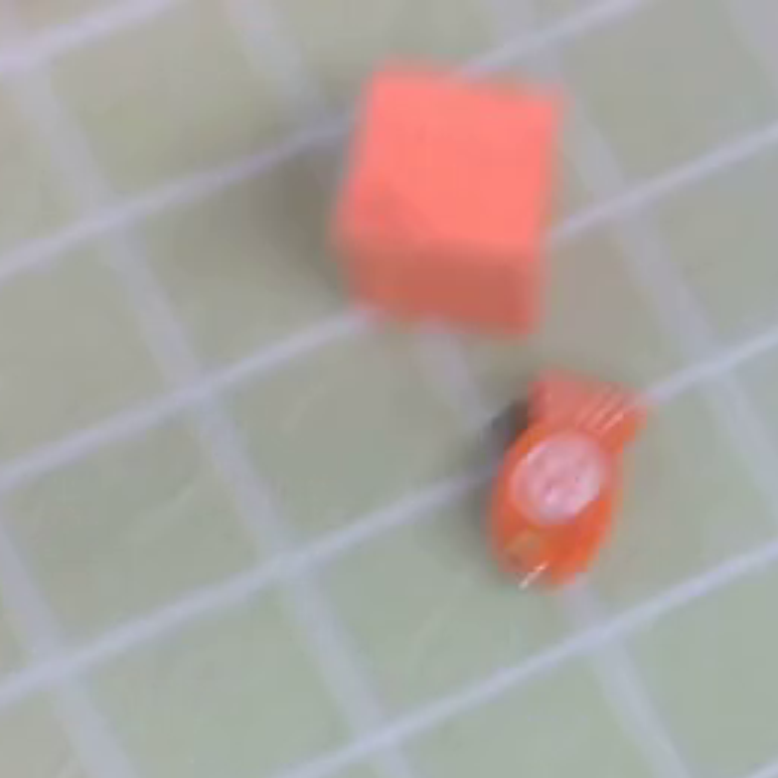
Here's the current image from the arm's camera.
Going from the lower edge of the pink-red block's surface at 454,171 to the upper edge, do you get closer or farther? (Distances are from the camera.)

farther

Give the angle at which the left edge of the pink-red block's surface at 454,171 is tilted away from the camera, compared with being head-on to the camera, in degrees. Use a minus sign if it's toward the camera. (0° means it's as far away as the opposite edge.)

2

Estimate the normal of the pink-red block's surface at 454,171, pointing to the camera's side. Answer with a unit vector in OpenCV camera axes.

[-0.06, -0.36, -0.93]

